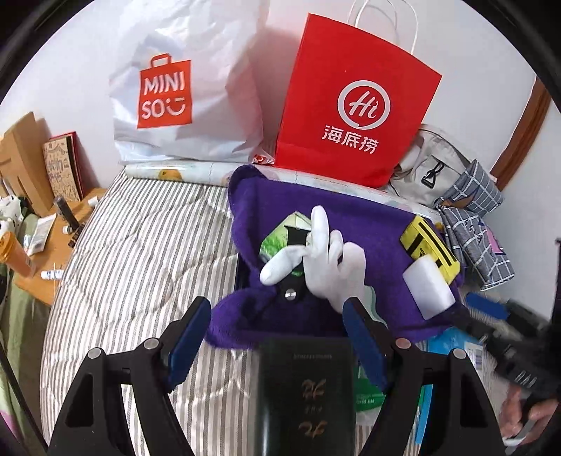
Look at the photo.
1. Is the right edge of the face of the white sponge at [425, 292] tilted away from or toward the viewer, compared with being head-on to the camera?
toward
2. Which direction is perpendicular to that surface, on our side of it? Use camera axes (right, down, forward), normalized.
(-0.92, 0.15, -0.35)
